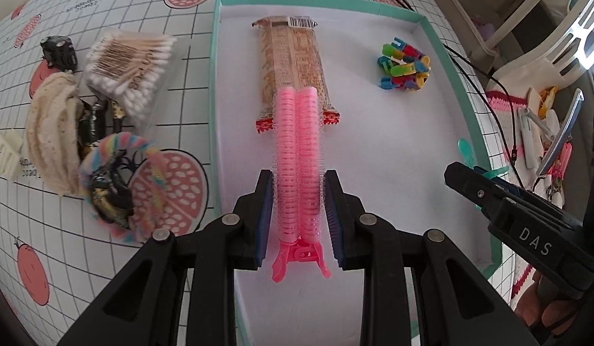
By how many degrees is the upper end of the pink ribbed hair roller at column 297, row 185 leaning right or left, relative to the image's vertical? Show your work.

Ends: upper column 295, row 87; lower column 299, row 282
Result: 1 degree left

